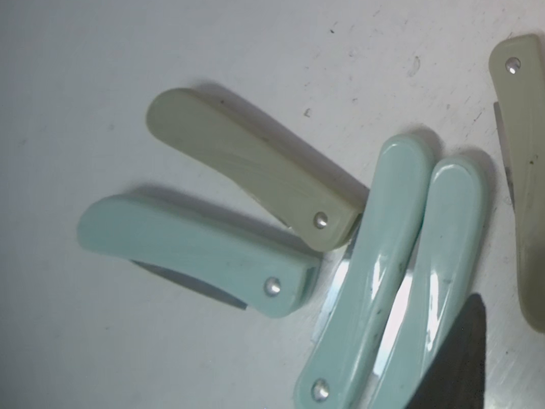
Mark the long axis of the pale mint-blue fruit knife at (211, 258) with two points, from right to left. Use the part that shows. (308, 296) and (87, 209)
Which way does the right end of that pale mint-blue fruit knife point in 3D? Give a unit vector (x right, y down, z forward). [0.75, 0.35, -0.57]
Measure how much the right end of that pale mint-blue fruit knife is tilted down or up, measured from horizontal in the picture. down by 22 degrees
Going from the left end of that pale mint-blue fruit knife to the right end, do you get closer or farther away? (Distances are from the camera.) closer
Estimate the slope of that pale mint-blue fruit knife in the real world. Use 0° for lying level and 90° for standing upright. 1 degree
